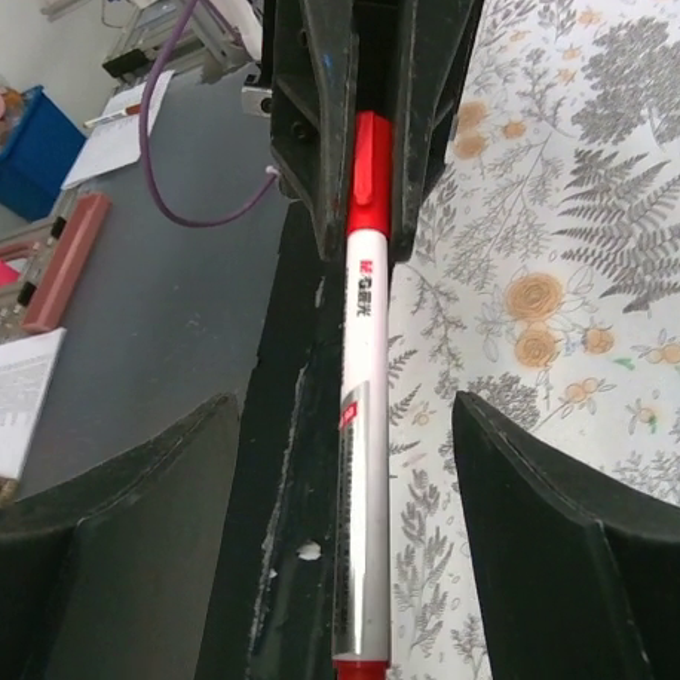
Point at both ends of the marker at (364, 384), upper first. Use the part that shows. (370, 112) and (358, 679)
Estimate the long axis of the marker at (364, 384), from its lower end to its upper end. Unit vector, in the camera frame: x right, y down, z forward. (0.04, -0.89, 0.45)
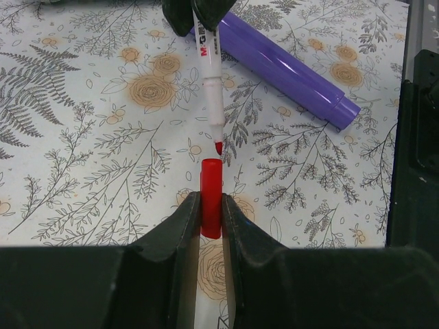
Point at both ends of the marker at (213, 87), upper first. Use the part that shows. (203, 11) and (221, 155)
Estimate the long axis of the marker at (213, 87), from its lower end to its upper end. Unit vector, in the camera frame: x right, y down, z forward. (-0.12, -0.92, -0.37)
